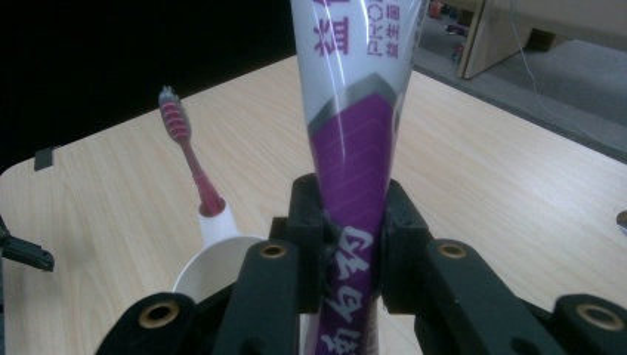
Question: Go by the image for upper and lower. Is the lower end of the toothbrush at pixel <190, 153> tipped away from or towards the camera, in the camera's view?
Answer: Away.

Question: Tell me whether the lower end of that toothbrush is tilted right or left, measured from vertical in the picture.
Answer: Right.

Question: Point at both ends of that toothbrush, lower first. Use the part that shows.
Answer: <217, 215> and <160, 87>

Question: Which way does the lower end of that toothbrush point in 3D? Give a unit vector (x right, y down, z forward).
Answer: x=0.04, y=0.68, z=0.74

